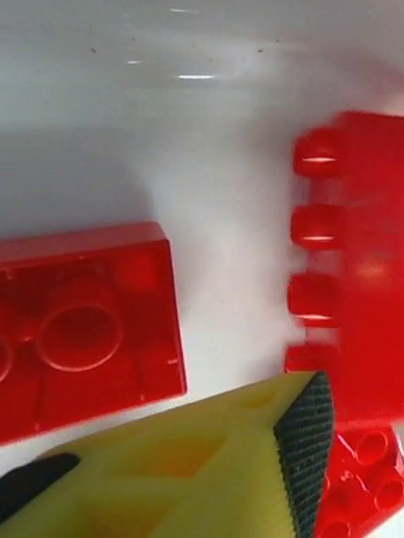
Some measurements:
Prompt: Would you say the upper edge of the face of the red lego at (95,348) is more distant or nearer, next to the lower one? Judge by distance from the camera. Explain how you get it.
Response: Normal (right, down, forward): x=0.17, y=0.30, z=-0.94
Result: Nearer

